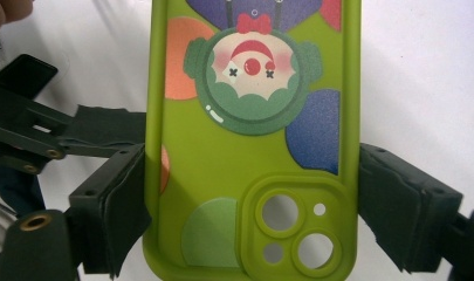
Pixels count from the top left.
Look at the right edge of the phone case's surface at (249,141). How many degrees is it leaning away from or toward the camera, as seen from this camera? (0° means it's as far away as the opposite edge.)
away by 3°

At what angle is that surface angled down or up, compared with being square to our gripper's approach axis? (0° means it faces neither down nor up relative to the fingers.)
up by 17°

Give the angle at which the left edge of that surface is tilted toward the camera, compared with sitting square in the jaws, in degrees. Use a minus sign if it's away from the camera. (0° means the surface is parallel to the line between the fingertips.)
-3

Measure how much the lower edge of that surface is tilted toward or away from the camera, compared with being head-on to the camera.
away by 1°

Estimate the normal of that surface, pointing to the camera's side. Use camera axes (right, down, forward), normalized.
(0.00, 0.02, -1.00)

